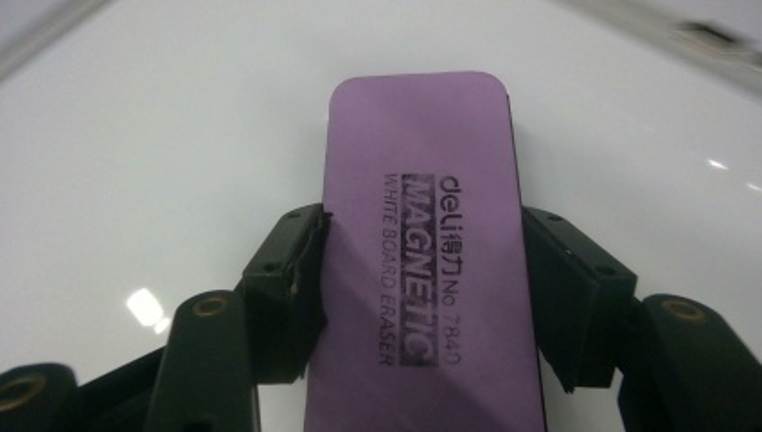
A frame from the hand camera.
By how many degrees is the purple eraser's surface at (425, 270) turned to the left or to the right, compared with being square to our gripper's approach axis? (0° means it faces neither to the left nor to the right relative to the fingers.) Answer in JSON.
{"direction": "left", "degrees": 9}
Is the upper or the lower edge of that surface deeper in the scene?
Upper
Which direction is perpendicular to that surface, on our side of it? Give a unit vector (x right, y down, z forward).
(-0.12, -0.30, -0.95)
